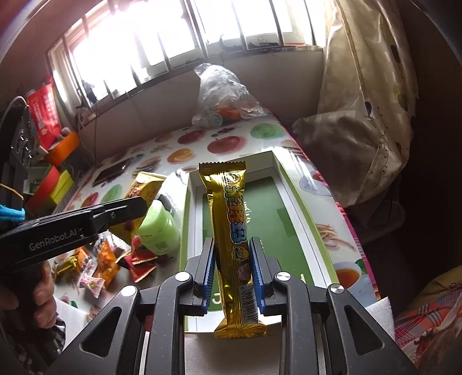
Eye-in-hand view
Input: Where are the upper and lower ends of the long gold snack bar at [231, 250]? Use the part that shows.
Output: [220, 161] and [243, 338]
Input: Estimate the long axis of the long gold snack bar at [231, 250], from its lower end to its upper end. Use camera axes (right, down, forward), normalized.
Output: x=-0.12, y=-0.93, z=0.34
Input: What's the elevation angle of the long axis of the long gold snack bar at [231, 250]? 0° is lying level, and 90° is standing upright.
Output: 30°.
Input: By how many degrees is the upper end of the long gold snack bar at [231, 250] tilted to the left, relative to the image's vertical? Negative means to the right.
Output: 7
